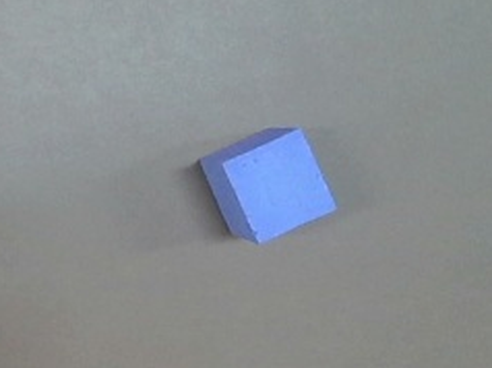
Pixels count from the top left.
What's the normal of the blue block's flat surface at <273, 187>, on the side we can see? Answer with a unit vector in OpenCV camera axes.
(0.28, 0.07, -0.96)
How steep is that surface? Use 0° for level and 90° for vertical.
2°
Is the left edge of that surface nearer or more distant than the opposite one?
Nearer
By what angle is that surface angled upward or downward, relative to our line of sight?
5° downward
